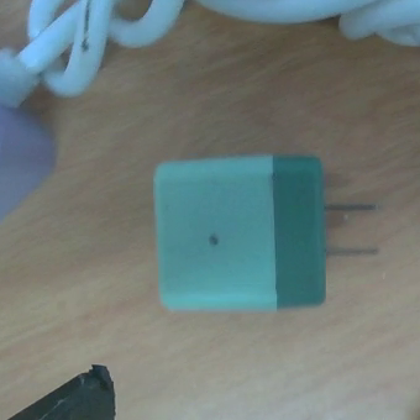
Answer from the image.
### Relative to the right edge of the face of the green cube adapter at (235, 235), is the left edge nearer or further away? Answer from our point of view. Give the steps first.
Normal (right, down, forward): x=-0.21, y=-0.02, z=-0.98
Result: Further away.

